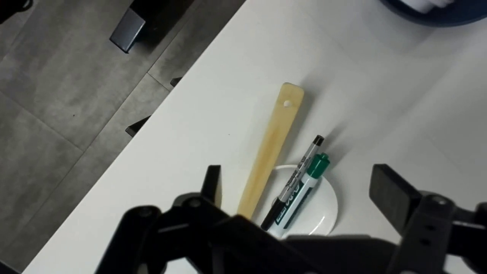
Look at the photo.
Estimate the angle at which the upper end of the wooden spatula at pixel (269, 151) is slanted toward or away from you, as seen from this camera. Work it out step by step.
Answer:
Ends: upper (295, 85); lower (243, 216)
Axis, lower to upper (right, down, forward): (0.32, -0.89, -0.32)
Result: 21 degrees toward me
